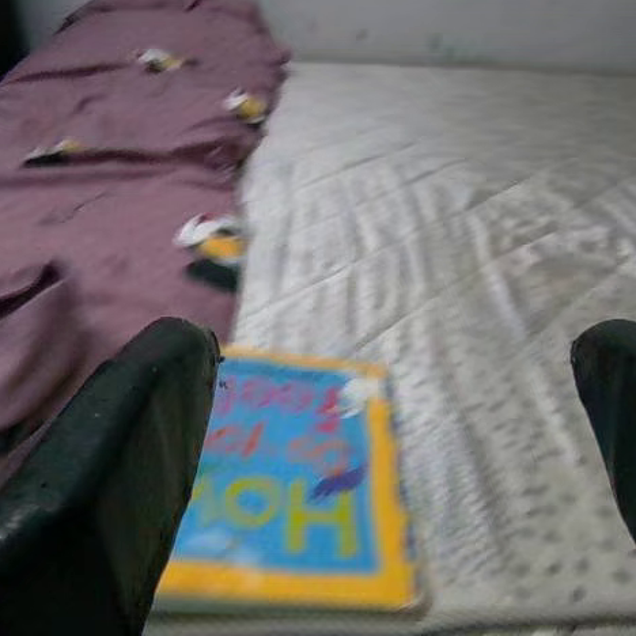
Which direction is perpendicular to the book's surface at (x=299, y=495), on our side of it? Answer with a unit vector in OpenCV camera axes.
(0.12, -0.82, -0.56)
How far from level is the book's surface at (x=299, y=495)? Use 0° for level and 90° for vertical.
7°
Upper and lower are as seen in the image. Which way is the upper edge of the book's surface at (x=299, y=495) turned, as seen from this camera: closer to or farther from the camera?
farther
